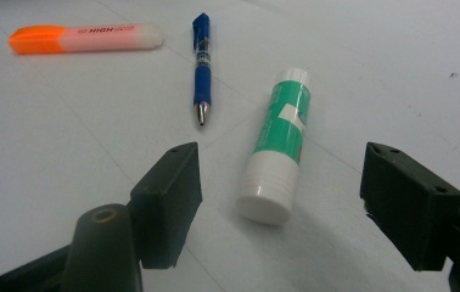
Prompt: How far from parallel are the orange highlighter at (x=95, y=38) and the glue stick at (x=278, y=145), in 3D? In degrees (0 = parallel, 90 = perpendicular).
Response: 74 degrees.

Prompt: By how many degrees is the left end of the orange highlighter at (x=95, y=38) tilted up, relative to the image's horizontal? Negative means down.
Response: -2

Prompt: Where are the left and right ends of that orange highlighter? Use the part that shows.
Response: (x=8, y=40) and (x=163, y=36)

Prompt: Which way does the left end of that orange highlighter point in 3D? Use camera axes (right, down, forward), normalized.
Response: x=-1.00, y=0.05, z=0.05

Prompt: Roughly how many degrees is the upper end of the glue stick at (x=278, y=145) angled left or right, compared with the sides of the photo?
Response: Right by 12 degrees.

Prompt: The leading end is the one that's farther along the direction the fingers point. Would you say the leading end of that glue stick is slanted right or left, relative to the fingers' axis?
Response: Right.

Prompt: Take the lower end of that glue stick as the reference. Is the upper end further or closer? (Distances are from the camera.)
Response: Further.

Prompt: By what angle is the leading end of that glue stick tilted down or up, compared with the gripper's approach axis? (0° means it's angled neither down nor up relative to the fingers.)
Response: Up by 34 degrees.

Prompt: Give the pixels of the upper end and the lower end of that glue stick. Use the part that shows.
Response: (x=294, y=67) and (x=263, y=223)

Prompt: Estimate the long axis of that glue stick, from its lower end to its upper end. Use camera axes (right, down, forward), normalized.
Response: x=0.27, y=-0.76, z=0.59

